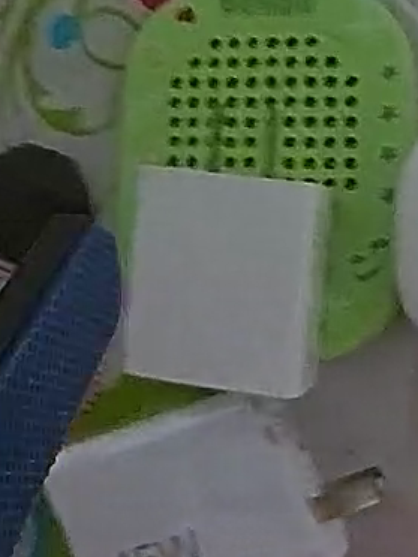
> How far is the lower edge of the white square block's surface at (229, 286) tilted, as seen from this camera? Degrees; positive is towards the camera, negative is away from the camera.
-2
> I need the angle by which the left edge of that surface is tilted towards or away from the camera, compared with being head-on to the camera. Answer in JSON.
{"direction": "away", "degrees": 16}
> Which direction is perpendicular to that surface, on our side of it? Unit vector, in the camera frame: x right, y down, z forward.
[-0.29, 0.02, -0.96]
